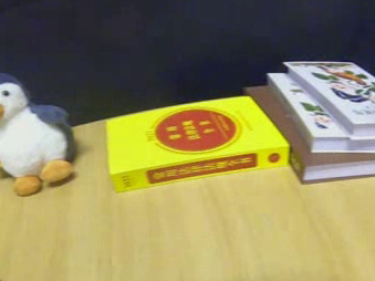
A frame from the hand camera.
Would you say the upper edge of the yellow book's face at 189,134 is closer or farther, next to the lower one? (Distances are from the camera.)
Farther
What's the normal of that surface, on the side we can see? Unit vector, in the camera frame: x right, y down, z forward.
(-0.14, -0.82, -0.56)
